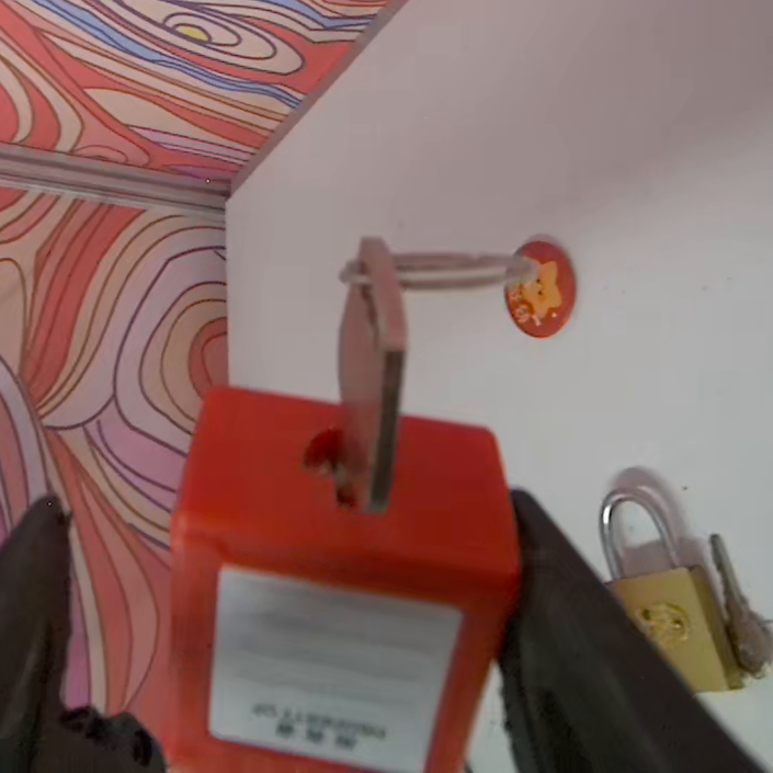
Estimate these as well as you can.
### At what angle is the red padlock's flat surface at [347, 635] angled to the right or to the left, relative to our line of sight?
0 degrees

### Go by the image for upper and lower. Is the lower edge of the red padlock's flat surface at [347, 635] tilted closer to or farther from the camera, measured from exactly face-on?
farther

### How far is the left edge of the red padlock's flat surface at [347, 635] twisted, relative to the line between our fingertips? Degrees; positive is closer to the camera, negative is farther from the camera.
-5

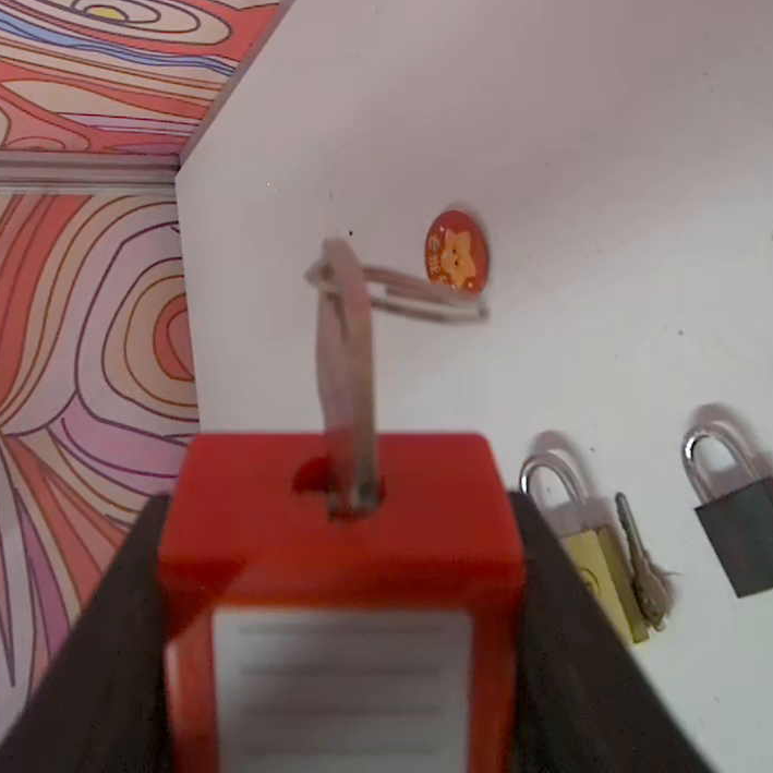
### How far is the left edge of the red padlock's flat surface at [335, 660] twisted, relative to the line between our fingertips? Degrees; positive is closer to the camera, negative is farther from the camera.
0

